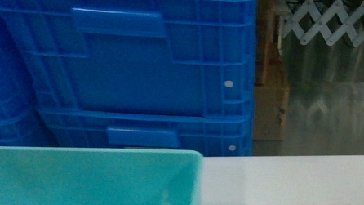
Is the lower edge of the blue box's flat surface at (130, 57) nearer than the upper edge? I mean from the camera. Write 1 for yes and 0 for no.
0
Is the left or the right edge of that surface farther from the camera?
the left edge
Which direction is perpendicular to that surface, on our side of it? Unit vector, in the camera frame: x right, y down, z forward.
[-0.18, 0.47, -0.86]
